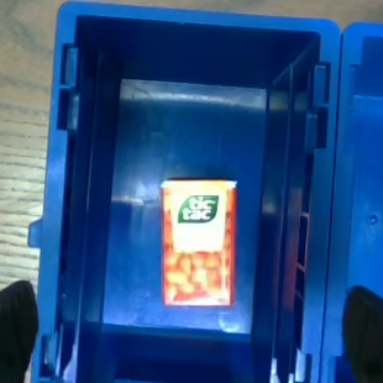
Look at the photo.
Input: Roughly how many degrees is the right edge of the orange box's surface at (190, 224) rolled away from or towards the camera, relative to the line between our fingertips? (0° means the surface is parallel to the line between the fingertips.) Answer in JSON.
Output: {"direction": "away", "degrees": 3}
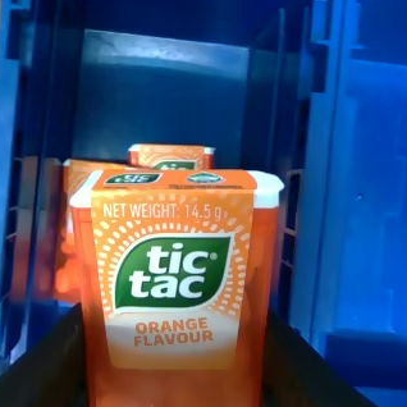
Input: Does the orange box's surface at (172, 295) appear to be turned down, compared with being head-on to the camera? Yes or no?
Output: Yes.
